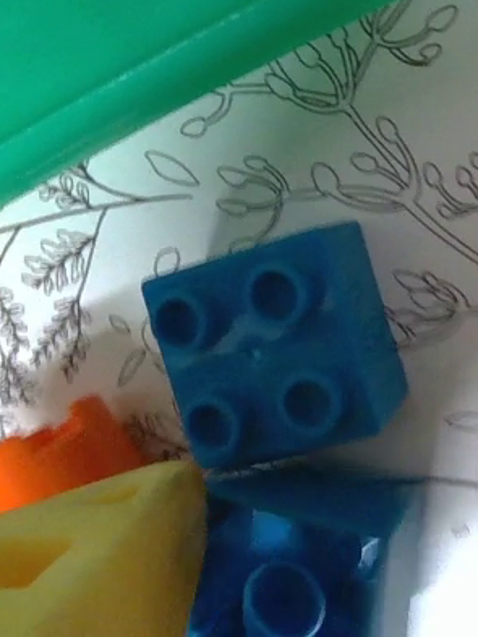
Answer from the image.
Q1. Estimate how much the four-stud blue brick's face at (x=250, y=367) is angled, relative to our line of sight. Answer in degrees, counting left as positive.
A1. 27

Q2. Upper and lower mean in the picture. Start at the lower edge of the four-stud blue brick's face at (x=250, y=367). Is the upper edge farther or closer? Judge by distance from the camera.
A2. Closer

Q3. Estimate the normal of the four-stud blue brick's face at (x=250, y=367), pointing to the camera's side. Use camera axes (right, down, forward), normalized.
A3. x=-0.45, y=0.19, z=-0.87

